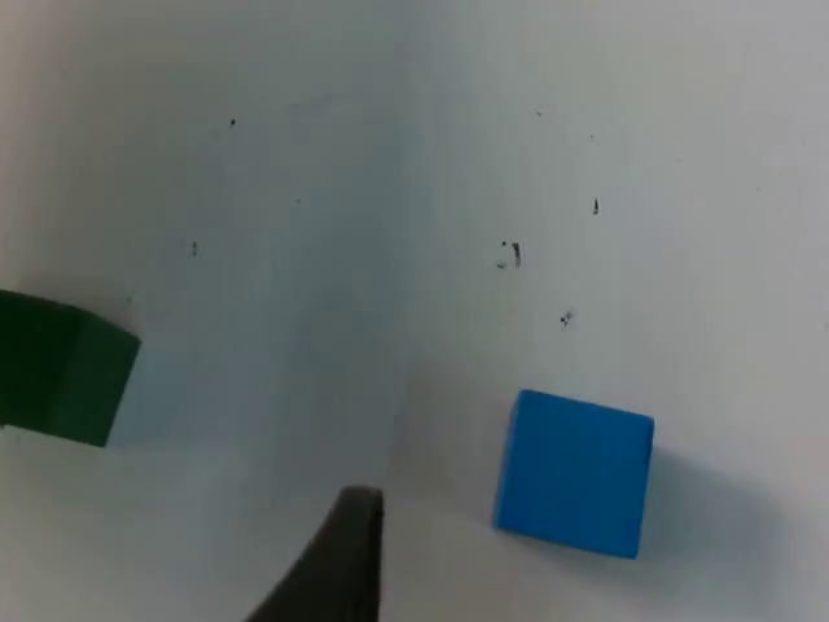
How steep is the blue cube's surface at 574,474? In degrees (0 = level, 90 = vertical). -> 0°
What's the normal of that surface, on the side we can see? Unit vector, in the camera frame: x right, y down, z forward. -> (-0.06, -0.30, -0.95)
